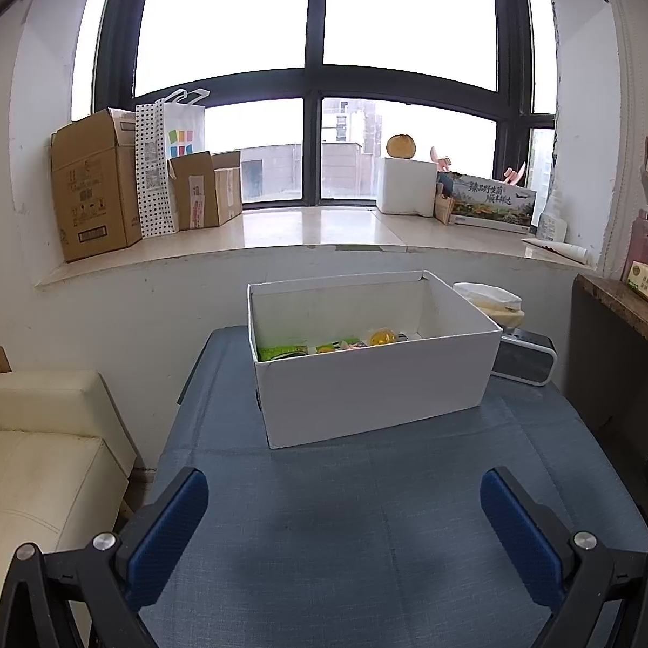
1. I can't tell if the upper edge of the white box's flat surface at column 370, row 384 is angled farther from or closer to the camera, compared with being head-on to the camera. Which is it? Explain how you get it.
Normal (right, down, forward): (0.23, 0.47, -0.85)
Result: closer
